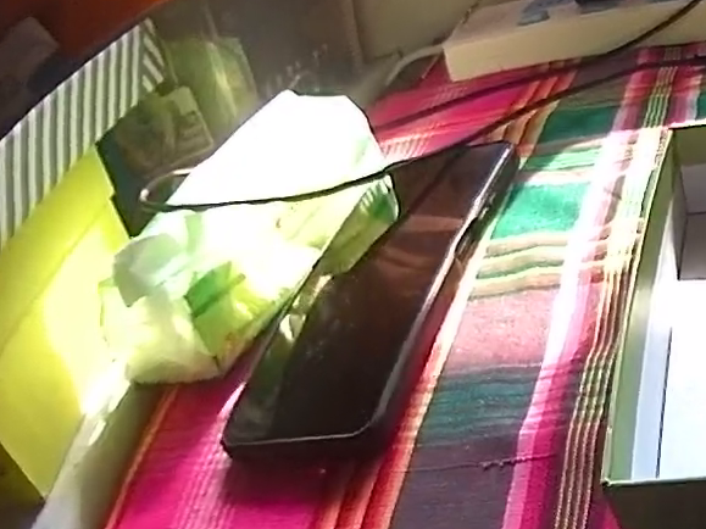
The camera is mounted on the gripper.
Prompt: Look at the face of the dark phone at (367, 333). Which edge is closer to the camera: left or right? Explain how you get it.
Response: Normal (right, down, forward): [-0.61, -0.73, -0.31]
Result: Right.

